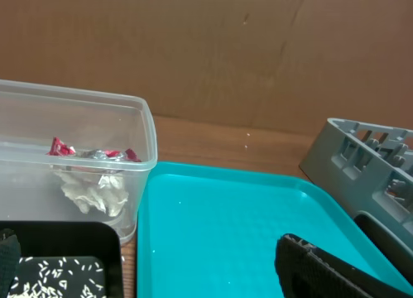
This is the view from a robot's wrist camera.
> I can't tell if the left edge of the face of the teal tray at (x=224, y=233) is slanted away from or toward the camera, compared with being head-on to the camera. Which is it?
toward
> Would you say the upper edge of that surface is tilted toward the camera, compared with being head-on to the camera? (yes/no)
no
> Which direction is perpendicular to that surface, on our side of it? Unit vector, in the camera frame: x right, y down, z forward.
[0.26, -0.85, -0.46]
